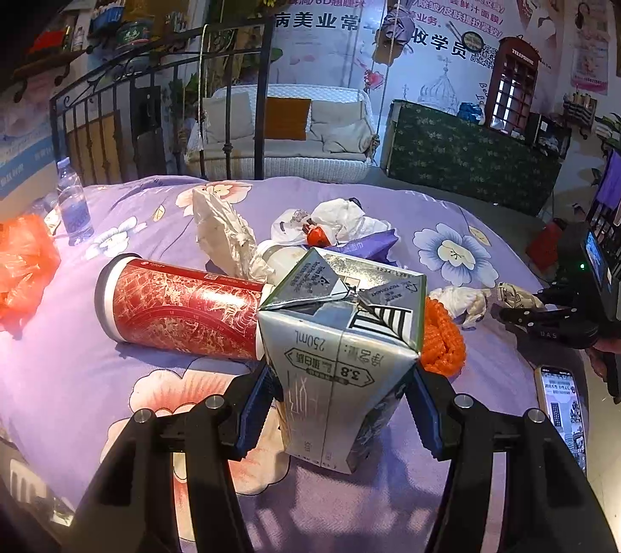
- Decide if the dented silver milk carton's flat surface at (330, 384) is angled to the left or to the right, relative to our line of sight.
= Left
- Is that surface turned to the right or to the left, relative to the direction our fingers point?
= Left
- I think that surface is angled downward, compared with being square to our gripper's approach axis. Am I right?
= Yes
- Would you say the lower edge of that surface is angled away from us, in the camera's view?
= Yes
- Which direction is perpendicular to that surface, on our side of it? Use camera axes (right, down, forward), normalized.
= [-0.37, 0.42, -0.83]
